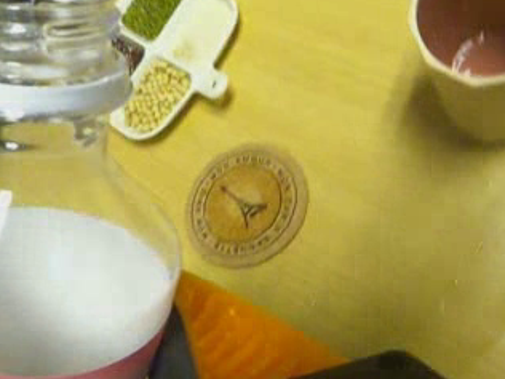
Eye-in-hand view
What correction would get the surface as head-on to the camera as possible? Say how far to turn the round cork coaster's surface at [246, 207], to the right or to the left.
turn it 31° right
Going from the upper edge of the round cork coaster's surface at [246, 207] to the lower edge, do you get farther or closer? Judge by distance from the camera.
closer
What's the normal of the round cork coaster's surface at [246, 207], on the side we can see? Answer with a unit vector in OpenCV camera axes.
(-0.48, -0.31, -0.82)
